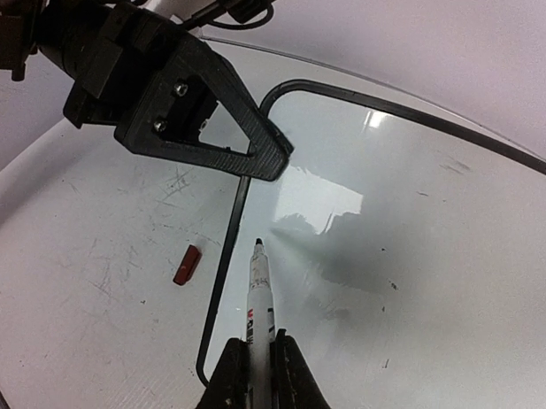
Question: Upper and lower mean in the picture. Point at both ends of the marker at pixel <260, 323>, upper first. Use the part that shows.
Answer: <259, 238> and <260, 408>

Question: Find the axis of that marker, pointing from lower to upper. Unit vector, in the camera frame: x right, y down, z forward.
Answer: x=-0.04, y=-0.47, z=0.88

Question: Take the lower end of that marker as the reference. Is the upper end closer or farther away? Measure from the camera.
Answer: Farther away

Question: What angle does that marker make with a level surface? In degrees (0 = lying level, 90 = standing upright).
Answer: 24 deg

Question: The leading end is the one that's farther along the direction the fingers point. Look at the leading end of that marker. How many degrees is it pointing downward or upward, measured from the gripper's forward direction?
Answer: 0 deg

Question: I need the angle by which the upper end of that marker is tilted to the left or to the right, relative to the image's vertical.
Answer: 0 deg

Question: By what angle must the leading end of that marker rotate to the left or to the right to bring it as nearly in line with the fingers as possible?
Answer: 0 deg

